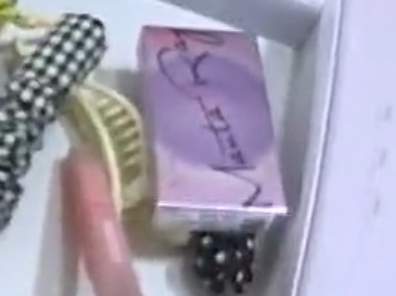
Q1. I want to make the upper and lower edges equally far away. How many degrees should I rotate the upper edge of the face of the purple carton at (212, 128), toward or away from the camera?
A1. turn it 36 deg toward the camera

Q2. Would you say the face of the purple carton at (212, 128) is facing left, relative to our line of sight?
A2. no

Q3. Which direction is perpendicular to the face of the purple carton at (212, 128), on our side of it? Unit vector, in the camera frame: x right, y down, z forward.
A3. (0.20, -0.56, -0.80)

